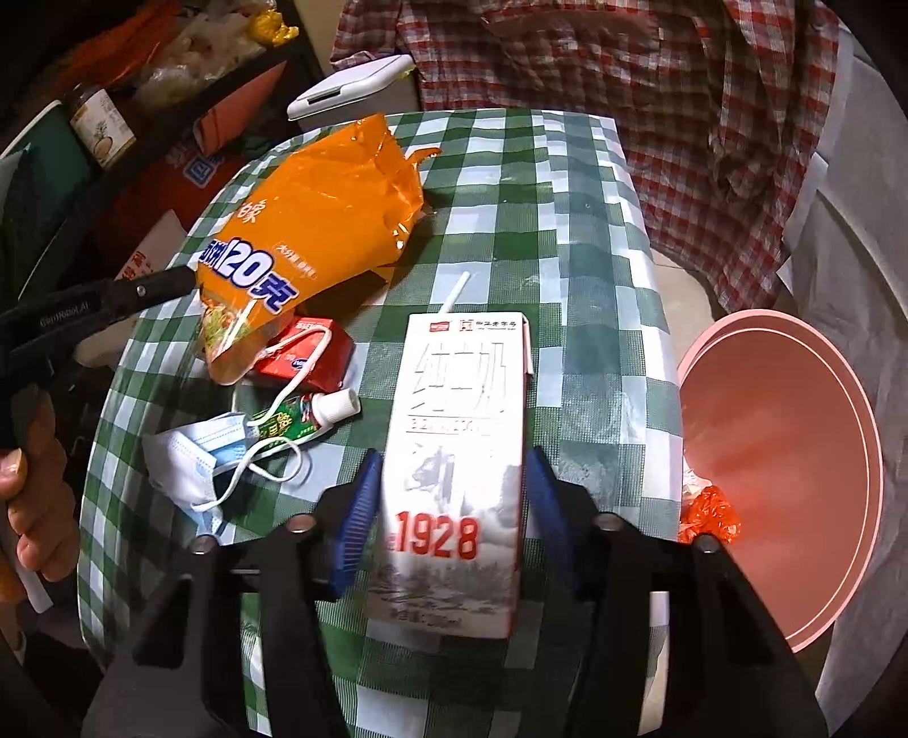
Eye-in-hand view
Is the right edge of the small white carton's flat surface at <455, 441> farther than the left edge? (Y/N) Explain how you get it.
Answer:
Normal (right, down, forward): x=-0.17, y=-0.44, z=-0.88
Result: N
